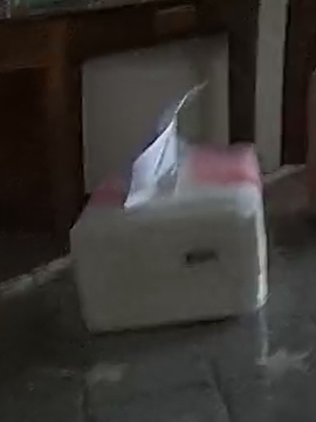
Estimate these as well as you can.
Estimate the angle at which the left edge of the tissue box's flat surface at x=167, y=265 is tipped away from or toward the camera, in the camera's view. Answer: Away from the camera by 2 degrees
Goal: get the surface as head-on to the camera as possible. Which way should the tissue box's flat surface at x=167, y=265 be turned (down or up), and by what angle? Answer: Turn it up by 13 degrees
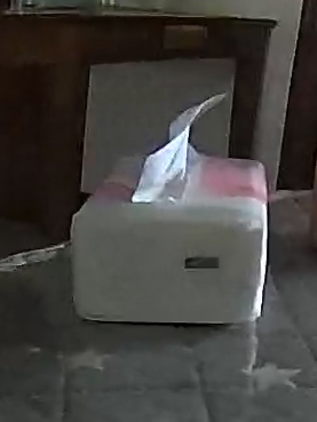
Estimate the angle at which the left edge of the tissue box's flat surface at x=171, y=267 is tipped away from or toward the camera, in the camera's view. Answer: Away from the camera by 3 degrees
